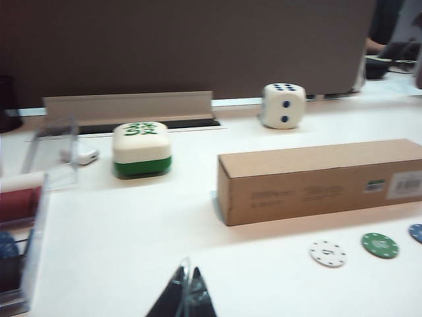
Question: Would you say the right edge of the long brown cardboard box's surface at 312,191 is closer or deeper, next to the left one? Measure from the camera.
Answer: Deeper.

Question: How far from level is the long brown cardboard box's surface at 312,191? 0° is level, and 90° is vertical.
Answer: 87°.

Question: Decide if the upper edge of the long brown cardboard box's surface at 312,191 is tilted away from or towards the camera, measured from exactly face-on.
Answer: Towards the camera.

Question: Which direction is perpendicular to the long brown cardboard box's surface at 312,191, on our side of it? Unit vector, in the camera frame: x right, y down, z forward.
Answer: (0.20, 0.41, -0.89)

